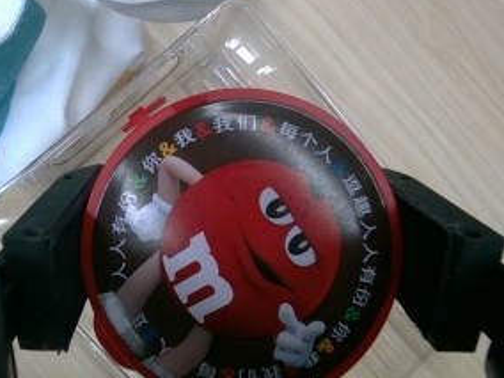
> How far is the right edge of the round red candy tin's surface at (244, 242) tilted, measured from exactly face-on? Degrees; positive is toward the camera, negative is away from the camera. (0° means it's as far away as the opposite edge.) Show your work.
Normal (right, down, forward): (0.13, 0.06, -0.99)
Result: -7
